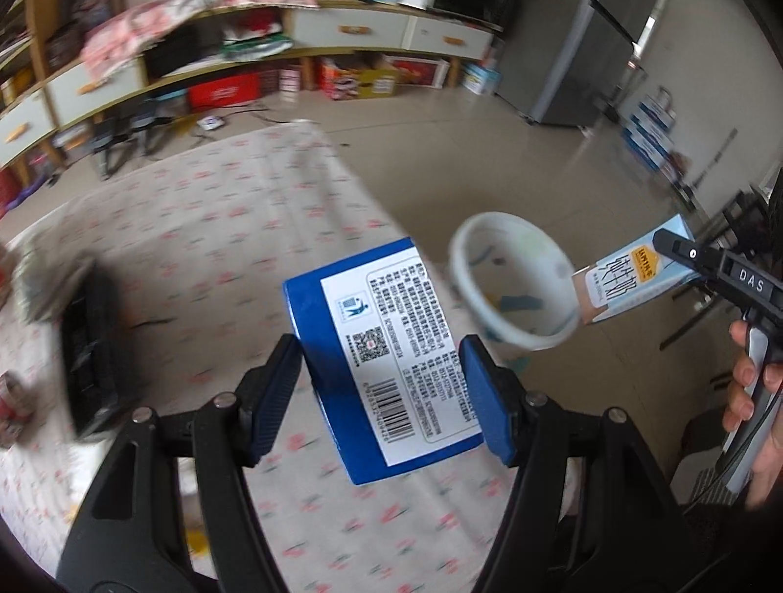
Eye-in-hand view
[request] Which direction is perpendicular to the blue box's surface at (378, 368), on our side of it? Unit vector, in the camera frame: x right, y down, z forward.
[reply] [0.00, -0.15, -0.99]
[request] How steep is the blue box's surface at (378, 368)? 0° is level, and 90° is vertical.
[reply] 22 degrees
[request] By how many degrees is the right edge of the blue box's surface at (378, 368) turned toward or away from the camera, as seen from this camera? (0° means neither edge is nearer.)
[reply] Toward the camera by 3 degrees
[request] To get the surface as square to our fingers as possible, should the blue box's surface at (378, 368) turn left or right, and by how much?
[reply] Turn it right by 4 degrees
